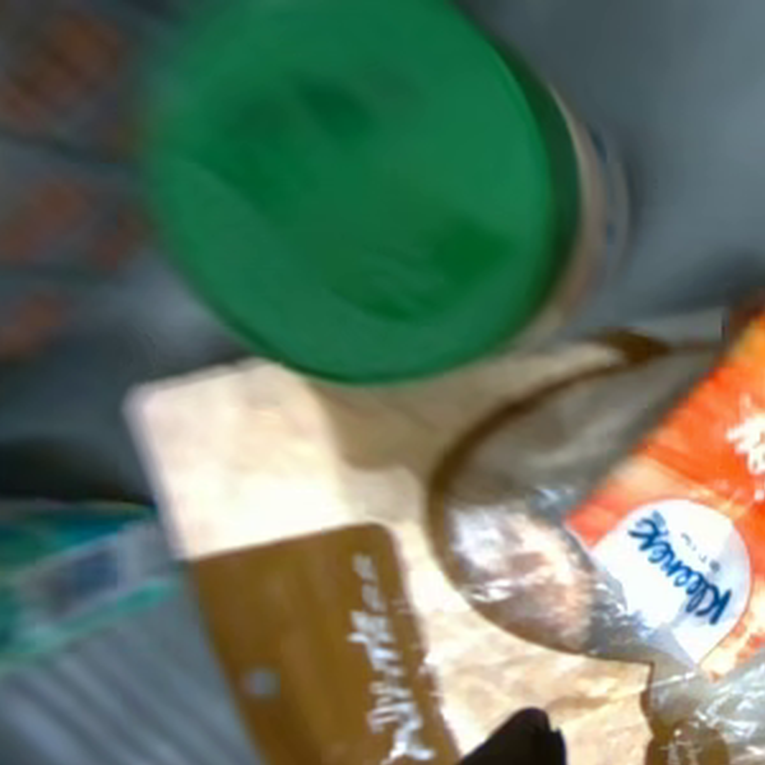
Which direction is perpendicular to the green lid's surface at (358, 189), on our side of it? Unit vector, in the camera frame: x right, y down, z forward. (-0.37, 0.24, -0.90)
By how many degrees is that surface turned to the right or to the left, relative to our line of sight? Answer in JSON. {"direction": "left", "degrees": 23}
